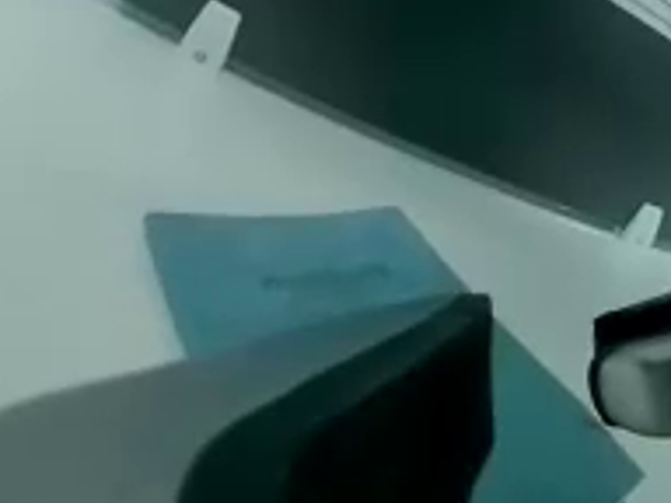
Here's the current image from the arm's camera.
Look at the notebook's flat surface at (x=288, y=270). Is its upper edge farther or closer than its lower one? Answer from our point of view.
Farther
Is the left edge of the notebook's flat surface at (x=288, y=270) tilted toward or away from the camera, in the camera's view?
Toward
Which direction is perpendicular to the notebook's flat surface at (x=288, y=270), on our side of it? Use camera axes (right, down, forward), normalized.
[0.26, -0.78, -0.57]
